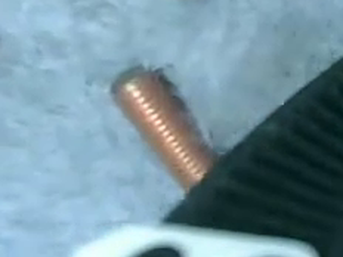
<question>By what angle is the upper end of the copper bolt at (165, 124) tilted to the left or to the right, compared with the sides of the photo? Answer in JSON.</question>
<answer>{"direction": "left", "degrees": 35}</answer>
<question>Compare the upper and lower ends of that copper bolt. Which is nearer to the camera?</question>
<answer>the upper end</answer>
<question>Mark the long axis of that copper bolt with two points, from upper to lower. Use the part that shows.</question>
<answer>(128, 70) and (203, 178)</answer>
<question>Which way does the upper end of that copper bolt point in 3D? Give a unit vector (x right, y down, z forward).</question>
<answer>[-0.52, -0.76, -0.40]</answer>
